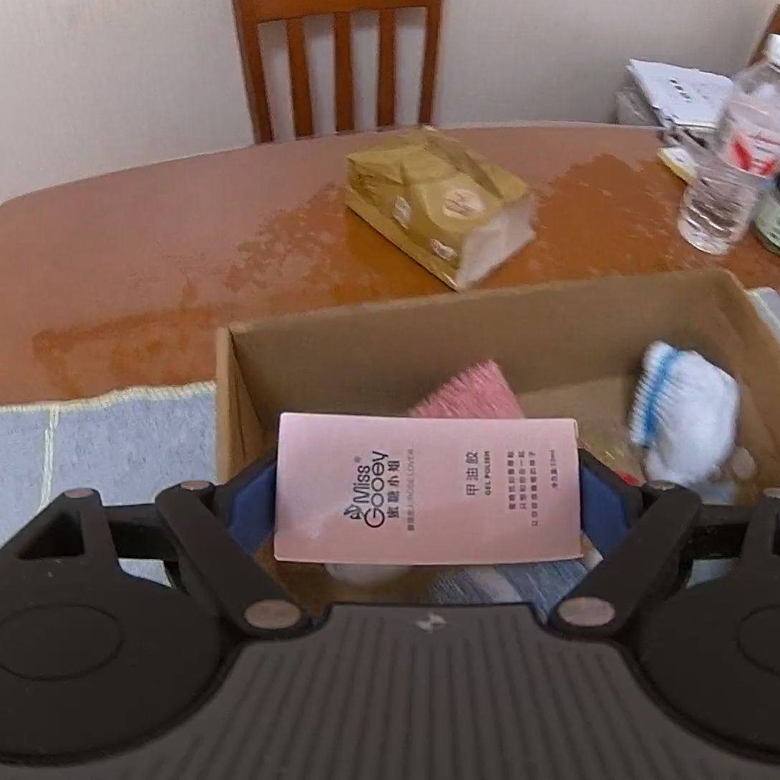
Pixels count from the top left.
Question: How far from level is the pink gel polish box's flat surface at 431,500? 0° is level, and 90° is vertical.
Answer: 17 deg

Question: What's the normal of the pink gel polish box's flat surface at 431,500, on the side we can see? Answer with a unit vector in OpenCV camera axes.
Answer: x=-0.01, y=-0.25, z=-0.97

